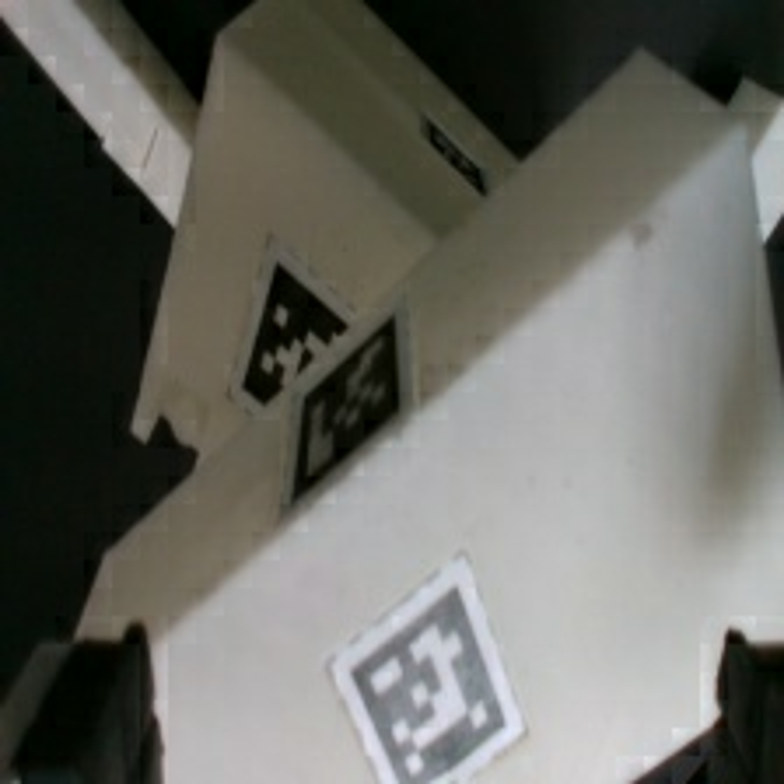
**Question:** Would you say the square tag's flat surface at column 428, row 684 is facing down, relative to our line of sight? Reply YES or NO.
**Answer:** YES

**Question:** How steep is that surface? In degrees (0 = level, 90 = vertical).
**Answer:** 1°.

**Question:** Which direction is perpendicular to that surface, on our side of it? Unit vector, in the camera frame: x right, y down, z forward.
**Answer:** (0.02, 0.45, -0.89)

